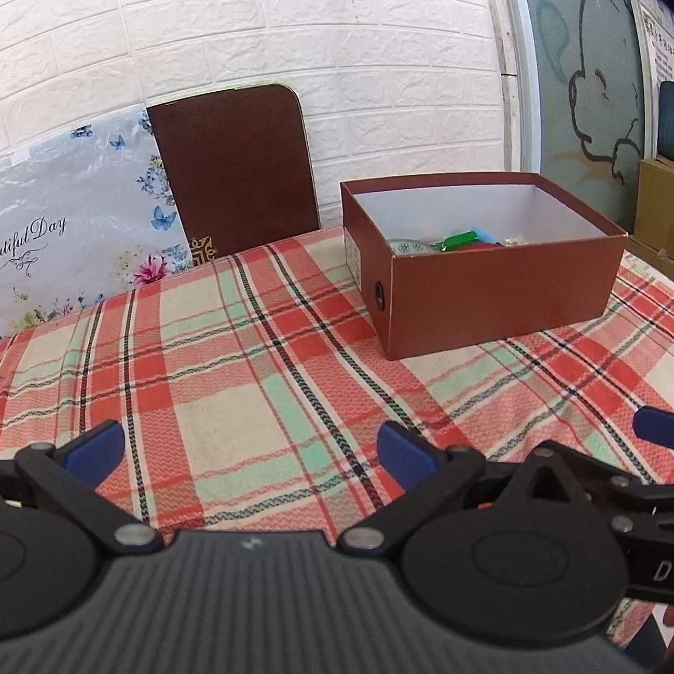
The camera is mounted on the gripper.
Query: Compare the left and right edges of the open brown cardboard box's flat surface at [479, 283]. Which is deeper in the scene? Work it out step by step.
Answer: Normal (right, down, forward): [0.18, 0.67, -0.72]
Result: right
